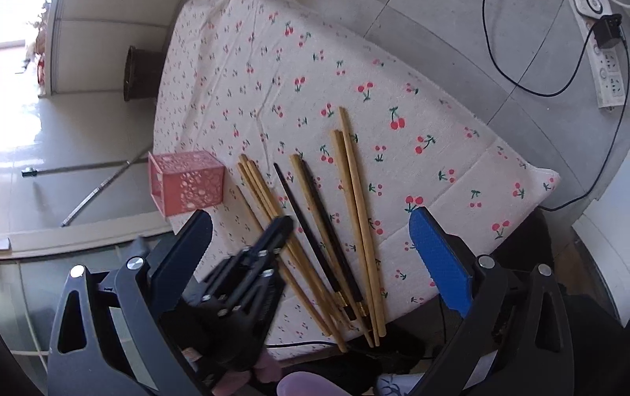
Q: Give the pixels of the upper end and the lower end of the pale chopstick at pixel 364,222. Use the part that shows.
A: 339,106 and 382,337
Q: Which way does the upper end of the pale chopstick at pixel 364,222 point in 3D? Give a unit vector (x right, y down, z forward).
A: [-0.21, -0.97, -0.13]
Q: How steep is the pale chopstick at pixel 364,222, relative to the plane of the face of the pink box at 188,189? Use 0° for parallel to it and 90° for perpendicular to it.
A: 33 deg
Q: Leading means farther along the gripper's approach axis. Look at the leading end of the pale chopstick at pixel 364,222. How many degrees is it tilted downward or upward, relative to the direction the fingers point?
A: 70 deg up
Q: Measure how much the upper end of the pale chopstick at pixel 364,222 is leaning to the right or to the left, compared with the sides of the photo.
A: 10 deg left
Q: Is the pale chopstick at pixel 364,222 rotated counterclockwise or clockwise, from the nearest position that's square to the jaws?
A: CCW
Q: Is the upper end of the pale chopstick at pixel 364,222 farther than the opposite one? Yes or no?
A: no
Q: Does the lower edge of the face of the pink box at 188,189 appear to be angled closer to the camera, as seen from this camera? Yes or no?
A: no
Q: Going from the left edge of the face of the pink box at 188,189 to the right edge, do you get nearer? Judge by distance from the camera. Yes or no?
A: no
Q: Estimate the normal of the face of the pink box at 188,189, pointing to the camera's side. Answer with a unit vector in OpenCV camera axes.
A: [0.77, 0.45, -0.45]
